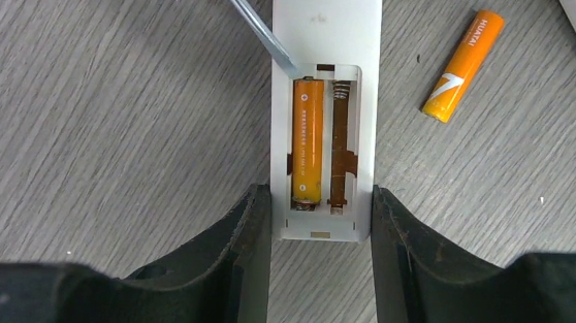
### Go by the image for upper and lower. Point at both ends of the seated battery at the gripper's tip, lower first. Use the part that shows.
(305,209) and (310,79)

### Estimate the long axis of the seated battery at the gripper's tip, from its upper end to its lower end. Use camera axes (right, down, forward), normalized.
x=-0.03, y=0.97, z=0.22

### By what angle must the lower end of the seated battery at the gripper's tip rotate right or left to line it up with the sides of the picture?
turn it right by 2°

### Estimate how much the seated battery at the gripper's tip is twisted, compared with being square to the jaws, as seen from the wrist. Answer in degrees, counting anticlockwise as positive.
-3

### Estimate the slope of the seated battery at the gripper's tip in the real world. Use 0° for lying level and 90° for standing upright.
2°

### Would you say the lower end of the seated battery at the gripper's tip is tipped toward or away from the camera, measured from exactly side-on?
away

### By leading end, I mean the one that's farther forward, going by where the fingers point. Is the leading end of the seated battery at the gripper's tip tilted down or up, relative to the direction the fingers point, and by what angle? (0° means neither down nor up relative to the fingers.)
up by 50°

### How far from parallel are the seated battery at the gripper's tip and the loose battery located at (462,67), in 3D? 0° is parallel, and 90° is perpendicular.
27°

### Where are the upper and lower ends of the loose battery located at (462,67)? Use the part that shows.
(494,12) and (433,118)

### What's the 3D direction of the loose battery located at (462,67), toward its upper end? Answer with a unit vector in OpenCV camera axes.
x=0.48, y=-0.86, z=-0.17

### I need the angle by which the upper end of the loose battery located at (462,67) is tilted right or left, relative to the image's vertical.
right by 30°

